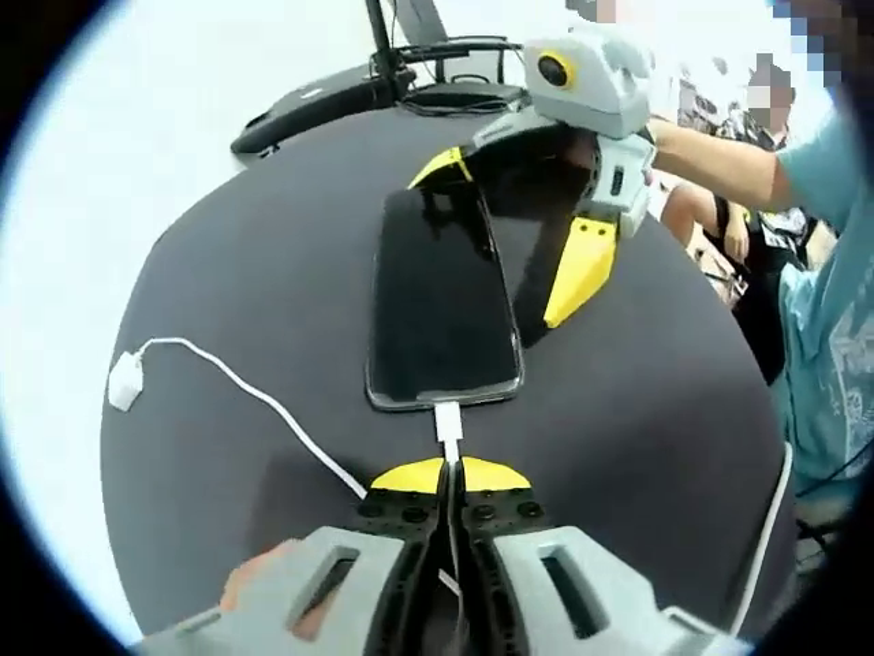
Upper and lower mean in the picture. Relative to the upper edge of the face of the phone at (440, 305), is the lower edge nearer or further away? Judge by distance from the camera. nearer
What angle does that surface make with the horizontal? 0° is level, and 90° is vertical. 2°
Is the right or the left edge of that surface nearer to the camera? right
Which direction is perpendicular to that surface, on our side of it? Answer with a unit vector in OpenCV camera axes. (-0.15, -0.47, -0.87)
